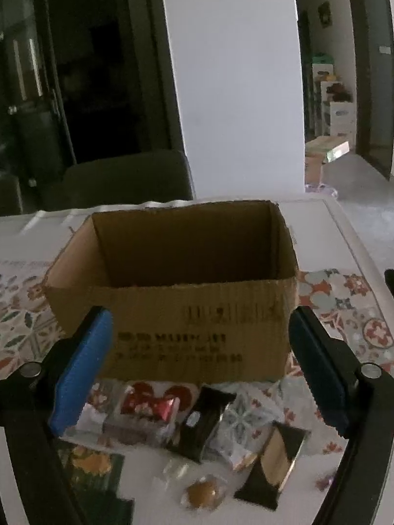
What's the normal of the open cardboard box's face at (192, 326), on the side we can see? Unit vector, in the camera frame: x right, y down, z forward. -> (-0.09, 0.61, -0.79)
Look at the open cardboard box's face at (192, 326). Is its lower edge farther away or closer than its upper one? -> Farther away.
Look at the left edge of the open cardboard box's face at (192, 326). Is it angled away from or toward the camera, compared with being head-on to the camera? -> Away.
